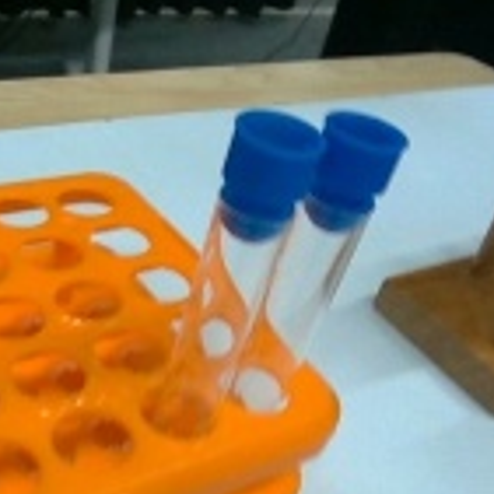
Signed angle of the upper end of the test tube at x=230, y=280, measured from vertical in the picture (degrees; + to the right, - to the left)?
18
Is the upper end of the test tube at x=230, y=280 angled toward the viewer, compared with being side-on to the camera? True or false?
true
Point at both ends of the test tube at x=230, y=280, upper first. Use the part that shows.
x=284, y=114 and x=179, y=438
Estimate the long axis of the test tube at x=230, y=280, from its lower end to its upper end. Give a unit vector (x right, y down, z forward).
x=0.25, y=-0.77, z=-0.58
